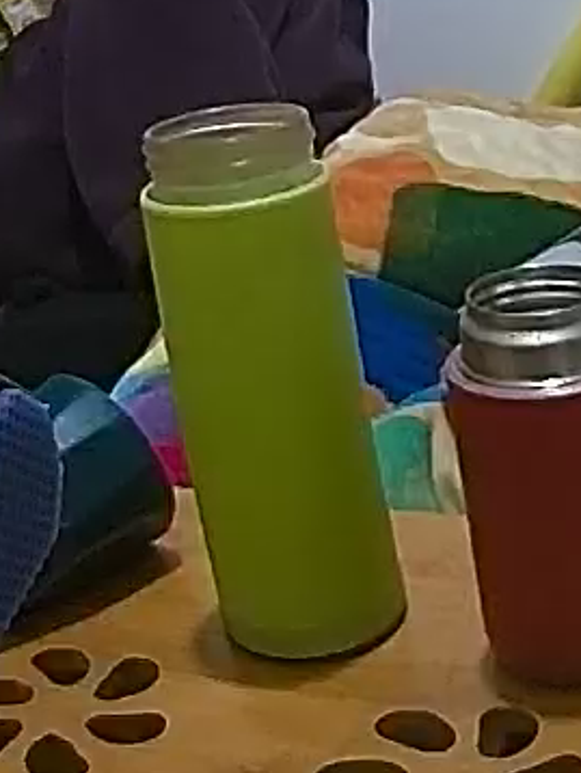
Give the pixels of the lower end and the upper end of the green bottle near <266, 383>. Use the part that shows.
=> <320, 657> and <224, 106>
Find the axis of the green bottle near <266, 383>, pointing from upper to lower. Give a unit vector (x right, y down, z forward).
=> (0.14, 0.92, 0.37)
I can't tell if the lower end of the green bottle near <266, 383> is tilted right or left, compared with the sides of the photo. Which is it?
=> right
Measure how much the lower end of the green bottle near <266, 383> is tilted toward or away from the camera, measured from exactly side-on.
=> away by 22 degrees
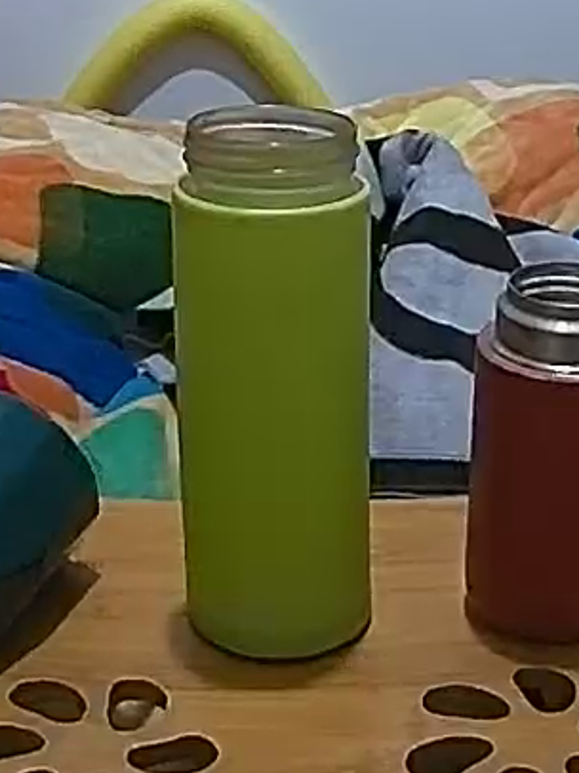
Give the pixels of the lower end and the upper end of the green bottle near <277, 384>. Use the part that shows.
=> <286, 659> and <276, 106>
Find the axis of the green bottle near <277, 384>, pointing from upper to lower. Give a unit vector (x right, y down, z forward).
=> (0.00, 0.91, 0.41)
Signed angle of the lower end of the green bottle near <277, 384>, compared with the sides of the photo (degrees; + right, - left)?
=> 1
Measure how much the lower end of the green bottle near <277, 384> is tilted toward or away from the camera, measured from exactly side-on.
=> away by 25 degrees
